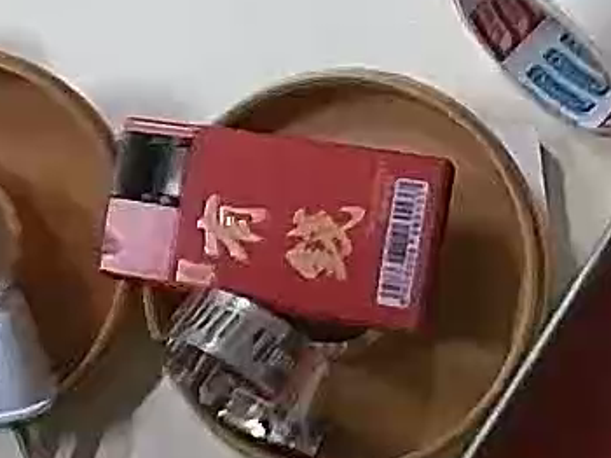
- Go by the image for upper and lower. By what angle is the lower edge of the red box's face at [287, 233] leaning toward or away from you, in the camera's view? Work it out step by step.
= Normal (right, down, forward): x=-0.29, y=-0.11, z=-0.95
Result: 7° toward
